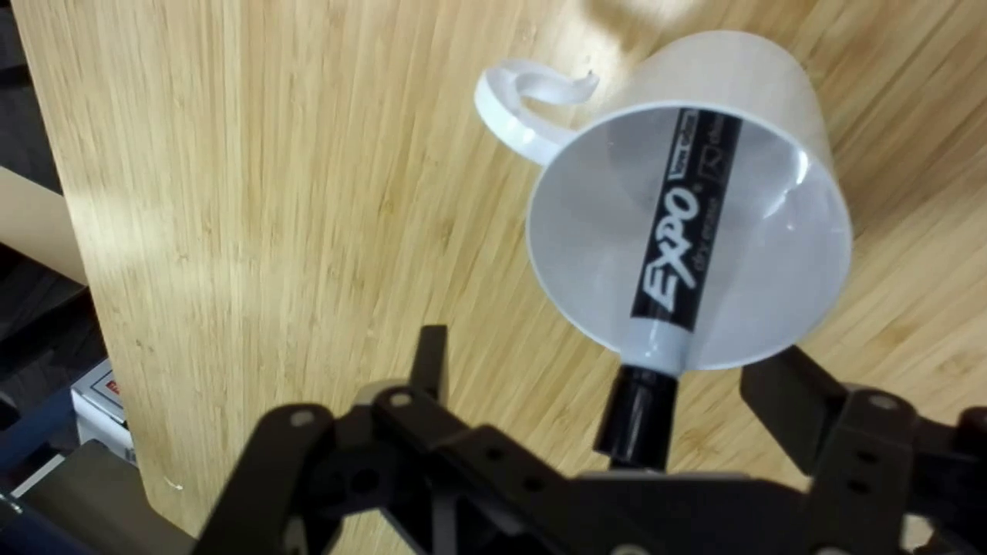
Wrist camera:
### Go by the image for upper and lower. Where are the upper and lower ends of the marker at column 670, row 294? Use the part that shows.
column 714, row 111 and column 627, row 472

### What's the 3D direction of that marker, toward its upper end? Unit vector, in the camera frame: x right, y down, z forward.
(0.28, -0.94, 0.18)

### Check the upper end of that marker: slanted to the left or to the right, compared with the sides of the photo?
right

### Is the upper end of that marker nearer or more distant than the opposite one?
more distant

